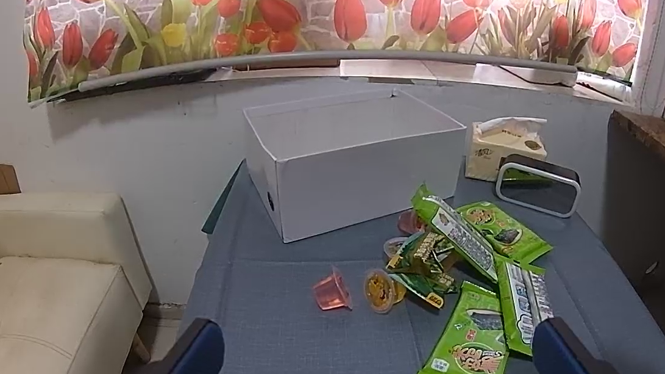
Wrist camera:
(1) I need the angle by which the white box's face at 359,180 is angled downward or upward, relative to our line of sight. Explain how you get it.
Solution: Normal (right, down, forward): (0.40, 0.48, -0.78)
Result: Down by 32°.
